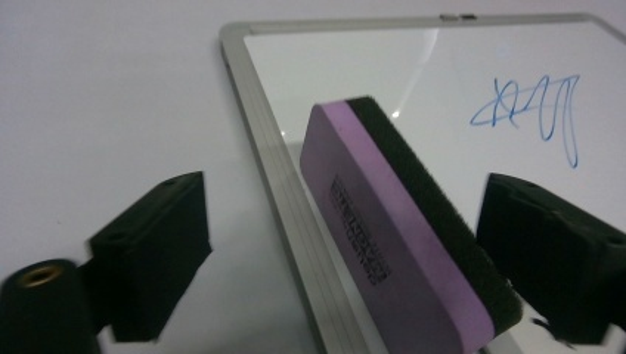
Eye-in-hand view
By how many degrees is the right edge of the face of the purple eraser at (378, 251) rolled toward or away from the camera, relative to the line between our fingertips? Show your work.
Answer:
Normal (right, down, forward): (-0.89, 0.20, -0.41)
Line between the fingertips: (1.00, 0.00, 0.00)
Result: toward by 63°
